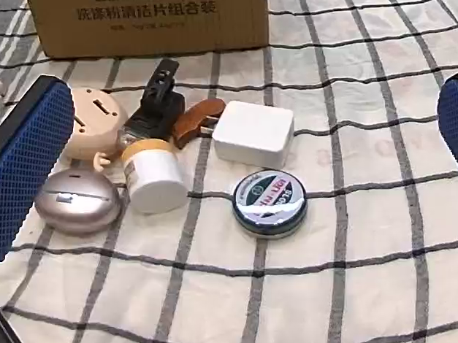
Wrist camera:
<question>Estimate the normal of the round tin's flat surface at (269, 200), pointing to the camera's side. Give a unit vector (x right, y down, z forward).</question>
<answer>(-0.11, -0.58, -0.80)</answer>
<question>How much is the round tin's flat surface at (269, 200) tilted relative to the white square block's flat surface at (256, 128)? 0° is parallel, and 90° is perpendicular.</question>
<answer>1°</answer>
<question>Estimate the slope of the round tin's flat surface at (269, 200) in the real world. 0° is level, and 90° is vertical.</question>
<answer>1°</answer>
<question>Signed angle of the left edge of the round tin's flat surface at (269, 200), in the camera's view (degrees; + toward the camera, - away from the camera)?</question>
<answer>-3</answer>
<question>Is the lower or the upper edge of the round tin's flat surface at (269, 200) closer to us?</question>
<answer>Lower</answer>
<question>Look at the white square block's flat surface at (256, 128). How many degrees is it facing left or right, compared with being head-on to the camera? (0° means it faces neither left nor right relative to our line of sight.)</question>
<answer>4° left</answer>
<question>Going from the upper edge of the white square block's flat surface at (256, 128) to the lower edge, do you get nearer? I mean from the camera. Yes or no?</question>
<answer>Yes</answer>
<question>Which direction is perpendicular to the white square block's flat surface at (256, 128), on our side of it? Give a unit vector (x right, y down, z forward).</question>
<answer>(-0.09, -0.58, -0.81)</answer>
